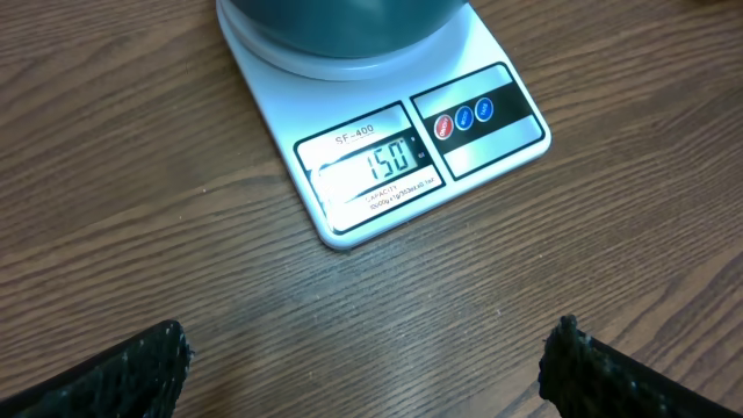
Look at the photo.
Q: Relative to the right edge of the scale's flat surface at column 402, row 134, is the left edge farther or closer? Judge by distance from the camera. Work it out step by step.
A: Normal (right, down, forward): x=0.12, y=-0.23, z=-0.96
Result: closer
